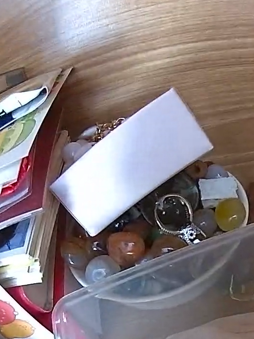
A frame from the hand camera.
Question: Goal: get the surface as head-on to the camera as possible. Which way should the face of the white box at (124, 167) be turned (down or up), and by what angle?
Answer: turn it up by 18°

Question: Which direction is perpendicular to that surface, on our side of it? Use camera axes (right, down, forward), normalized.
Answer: x=-0.11, y=0.31, z=-0.94

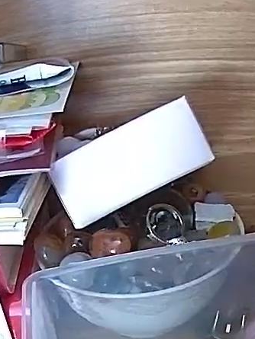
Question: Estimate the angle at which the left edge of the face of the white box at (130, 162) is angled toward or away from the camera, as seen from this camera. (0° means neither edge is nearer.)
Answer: away by 4°

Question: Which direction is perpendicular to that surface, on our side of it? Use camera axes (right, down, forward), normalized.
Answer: x=-0.07, y=0.12, z=-0.99

